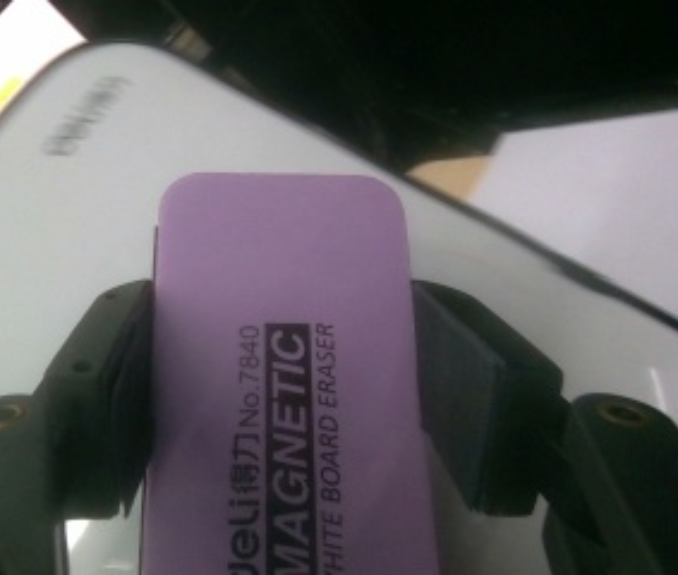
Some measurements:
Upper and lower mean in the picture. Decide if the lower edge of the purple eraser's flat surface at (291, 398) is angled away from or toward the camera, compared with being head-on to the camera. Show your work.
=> Normal (right, down, forward): [0.19, -0.34, -0.92]
Result: Toward
